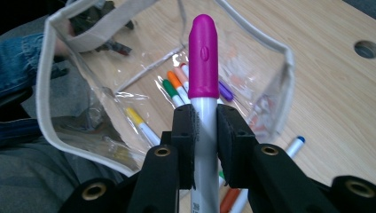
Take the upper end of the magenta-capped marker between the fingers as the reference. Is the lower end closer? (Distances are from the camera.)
Yes.
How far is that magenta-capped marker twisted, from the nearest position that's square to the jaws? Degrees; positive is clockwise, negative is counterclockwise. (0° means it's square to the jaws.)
-1
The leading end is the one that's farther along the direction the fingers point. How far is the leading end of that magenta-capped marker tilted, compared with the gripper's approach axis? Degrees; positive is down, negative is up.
-64
